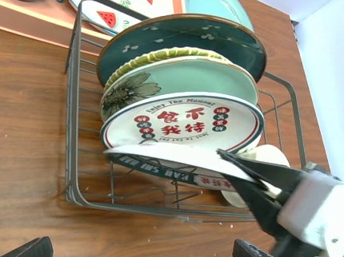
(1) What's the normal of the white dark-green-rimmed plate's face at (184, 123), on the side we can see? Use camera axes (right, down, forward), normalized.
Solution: x=0.07, y=0.90, z=-0.43
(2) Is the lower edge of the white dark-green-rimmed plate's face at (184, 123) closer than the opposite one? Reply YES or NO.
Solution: NO
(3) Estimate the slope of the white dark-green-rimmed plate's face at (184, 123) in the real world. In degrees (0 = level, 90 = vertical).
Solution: 88 degrees.
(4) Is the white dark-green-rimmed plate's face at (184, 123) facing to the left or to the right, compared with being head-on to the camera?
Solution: Right.
